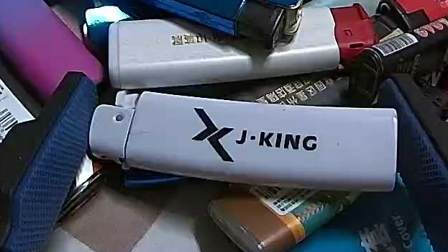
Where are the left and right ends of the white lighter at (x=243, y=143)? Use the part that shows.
(x=91, y=121) and (x=396, y=150)
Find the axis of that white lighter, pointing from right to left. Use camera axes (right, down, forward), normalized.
(-0.98, -0.10, 0.19)
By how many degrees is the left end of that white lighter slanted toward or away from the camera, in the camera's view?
away from the camera by 9°
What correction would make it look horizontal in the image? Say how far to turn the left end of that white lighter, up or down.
turn it down by 5°
